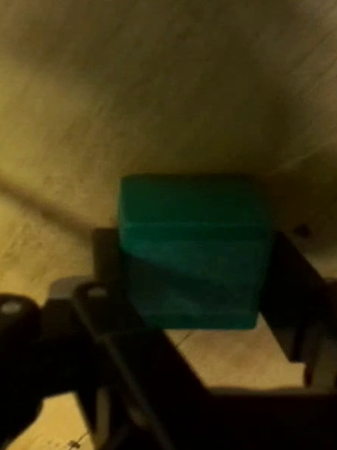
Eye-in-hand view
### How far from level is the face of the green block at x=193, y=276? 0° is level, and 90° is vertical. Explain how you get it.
Normal (right, down, forward): [0.05, 0.52, -0.85]
Up: [0.05, 0.55, -0.83]
Result: 2°.

